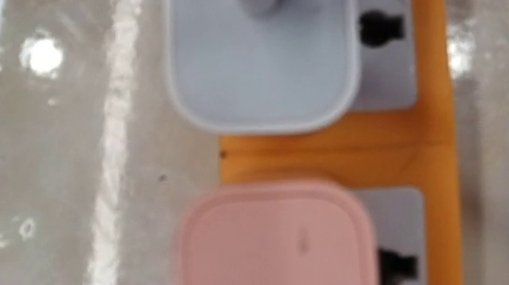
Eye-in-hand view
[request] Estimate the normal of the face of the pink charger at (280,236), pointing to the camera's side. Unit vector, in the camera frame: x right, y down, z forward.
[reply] x=-0.09, y=-0.04, z=-1.00
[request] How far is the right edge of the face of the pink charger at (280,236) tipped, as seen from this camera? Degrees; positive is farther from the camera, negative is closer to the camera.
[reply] -2
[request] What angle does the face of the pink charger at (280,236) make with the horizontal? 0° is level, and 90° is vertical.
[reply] 3 deg
